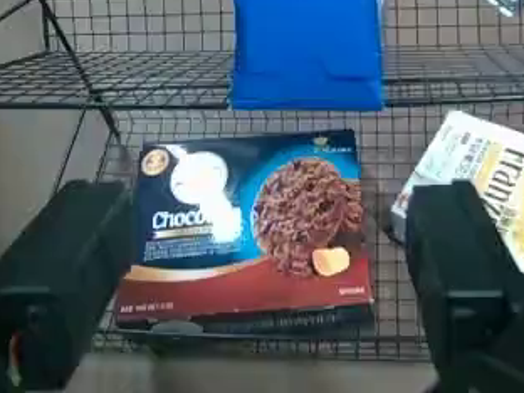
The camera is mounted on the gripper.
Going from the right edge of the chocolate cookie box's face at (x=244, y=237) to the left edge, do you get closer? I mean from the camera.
No.

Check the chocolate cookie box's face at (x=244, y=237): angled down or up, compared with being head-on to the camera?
Up.

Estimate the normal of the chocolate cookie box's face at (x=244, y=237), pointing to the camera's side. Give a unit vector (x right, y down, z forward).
(-0.16, -0.48, -0.86)

